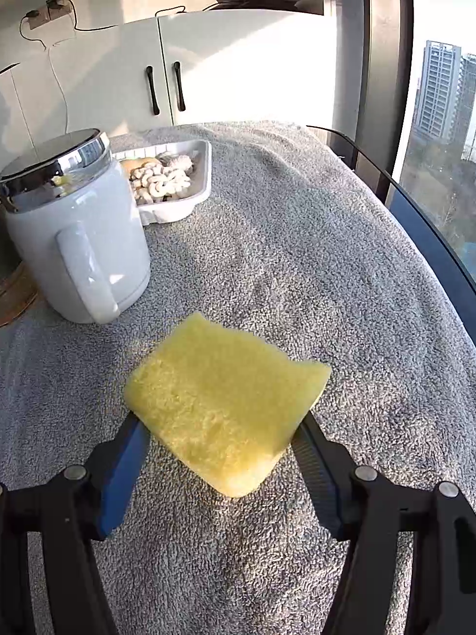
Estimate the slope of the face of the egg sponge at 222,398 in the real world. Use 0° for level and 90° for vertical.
4°
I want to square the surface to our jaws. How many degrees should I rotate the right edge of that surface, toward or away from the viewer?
turn it 7° away from the viewer
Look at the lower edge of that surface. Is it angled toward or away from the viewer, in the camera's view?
toward
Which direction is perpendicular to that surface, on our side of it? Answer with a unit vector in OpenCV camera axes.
x=-0.06, y=-0.58, z=-0.81
